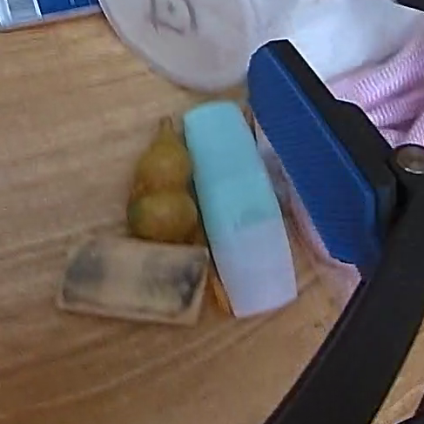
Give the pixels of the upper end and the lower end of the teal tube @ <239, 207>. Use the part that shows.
<209, 100> and <265, 313>
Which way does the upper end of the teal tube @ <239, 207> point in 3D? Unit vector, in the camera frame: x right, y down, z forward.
(-0.26, -0.95, 0.18)
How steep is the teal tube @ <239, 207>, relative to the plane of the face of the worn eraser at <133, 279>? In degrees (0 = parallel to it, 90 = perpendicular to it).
3°
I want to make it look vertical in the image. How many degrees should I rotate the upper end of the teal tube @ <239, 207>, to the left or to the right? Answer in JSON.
{"turn": "right", "degrees": 15}
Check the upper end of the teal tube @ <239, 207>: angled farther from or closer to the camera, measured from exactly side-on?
farther
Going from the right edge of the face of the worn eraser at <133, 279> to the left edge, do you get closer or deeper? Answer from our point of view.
closer
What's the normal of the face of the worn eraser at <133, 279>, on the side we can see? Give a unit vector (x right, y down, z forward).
(0.29, -0.20, -0.94)
